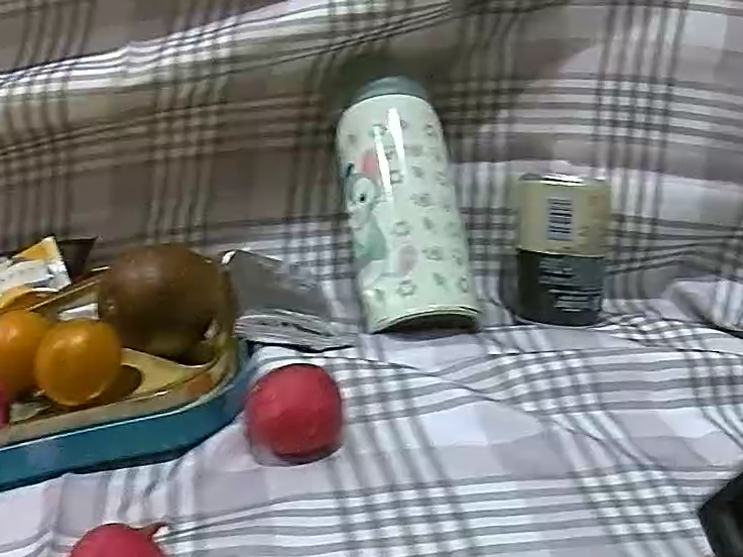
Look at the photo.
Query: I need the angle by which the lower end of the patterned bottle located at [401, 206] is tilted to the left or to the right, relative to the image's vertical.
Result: 10 degrees right.
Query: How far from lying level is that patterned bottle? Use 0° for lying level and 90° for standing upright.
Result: 47 degrees.
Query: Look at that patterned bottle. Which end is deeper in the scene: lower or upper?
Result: Upper.
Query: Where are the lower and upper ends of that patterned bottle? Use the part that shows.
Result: [423, 336] and [377, 77]
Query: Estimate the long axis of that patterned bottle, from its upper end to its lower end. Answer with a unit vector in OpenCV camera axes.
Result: [0.14, 0.91, -0.38]
